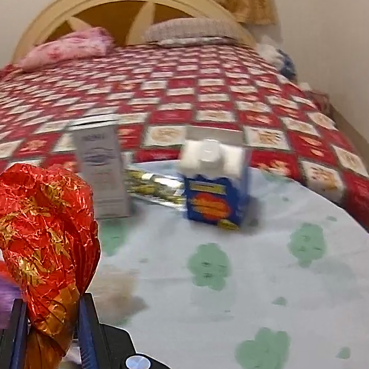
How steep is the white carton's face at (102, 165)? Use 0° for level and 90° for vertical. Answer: 90 degrees.
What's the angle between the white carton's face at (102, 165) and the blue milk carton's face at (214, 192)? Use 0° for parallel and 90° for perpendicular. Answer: 27 degrees.
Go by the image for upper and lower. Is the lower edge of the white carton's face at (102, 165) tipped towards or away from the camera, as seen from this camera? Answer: Away.
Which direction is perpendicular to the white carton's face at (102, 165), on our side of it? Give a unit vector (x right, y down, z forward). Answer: x=0.13, y=0.49, z=-0.86
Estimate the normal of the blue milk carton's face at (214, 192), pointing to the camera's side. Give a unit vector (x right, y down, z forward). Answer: x=-0.33, y=0.52, z=-0.79
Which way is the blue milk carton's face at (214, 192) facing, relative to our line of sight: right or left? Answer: Left.
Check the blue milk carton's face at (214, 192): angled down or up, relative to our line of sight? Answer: Down.
